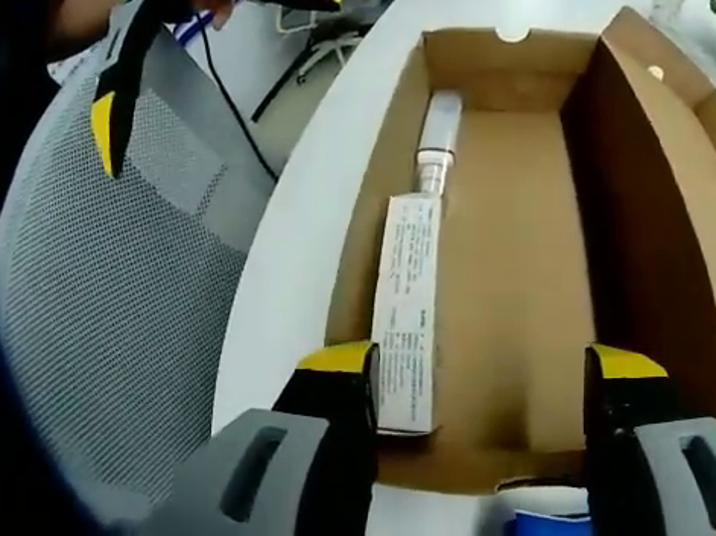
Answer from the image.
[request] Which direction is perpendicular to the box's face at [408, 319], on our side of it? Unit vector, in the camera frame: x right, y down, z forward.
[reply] x=-0.31, y=-0.40, z=-0.87
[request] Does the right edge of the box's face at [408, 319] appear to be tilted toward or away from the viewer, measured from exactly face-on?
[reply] Toward
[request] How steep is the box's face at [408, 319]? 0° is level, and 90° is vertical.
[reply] 2°
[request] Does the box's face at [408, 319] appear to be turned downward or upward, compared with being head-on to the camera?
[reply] Up
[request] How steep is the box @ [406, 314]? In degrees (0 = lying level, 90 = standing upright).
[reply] 1°
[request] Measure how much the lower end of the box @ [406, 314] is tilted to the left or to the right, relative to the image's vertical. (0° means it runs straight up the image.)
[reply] 1° left
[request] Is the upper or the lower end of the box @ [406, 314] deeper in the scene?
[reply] Upper
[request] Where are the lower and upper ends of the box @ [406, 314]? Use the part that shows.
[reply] [408, 434] and [411, 193]
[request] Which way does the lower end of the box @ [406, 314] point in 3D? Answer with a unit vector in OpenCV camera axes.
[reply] x=-0.12, y=0.92, z=-0.38
